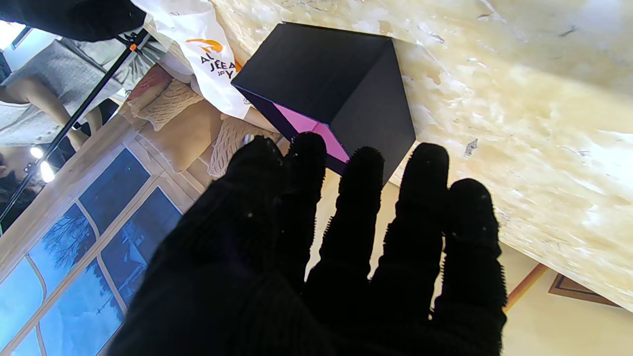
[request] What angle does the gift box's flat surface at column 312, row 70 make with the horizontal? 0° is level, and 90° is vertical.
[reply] 90°
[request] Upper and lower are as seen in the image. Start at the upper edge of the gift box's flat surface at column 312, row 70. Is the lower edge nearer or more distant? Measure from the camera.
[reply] nearer
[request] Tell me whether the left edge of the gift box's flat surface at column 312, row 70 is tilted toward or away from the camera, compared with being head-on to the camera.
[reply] away from the camera
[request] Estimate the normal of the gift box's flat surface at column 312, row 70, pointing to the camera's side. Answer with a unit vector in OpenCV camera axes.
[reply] (-0.41, -0.42, -0.81)
